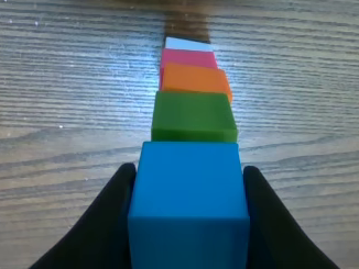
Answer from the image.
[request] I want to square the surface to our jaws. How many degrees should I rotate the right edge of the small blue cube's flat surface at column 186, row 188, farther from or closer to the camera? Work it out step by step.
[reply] Normal (right, down, forward): [0.00, -0.80, -0.60]
Line between the fingertips: [1.00, 0.03, -0.02]
Result: Turn it 1° farther from the camera.
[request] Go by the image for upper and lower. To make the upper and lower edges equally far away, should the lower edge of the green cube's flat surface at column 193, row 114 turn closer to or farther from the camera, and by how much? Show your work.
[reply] Normal (right, down, forward): [0.01, -0.83, -0.56]
Result: Turn it 59° farther from the camera.
